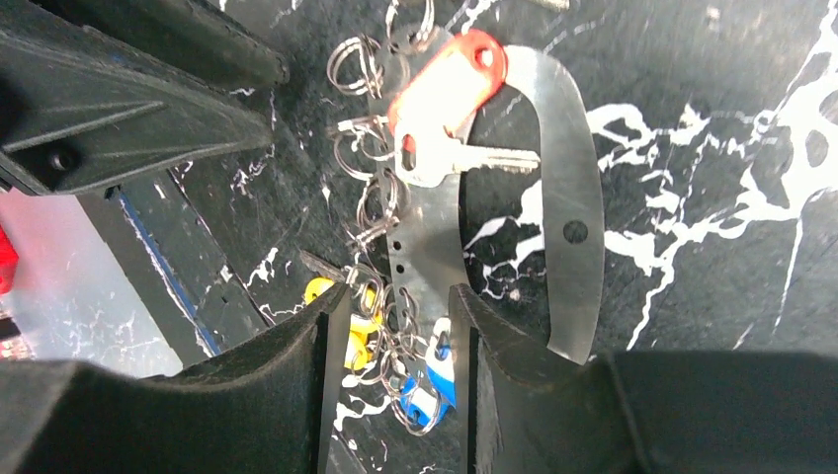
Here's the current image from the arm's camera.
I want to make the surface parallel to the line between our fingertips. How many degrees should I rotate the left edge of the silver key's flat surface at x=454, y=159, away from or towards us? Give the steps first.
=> Normal (right, down, forward): x=-0.38, y=0.36, z=-0.85
Line between the fingertips: x=1.00, y=-0.01, z=0.01
Result: turn it towards us by 23°
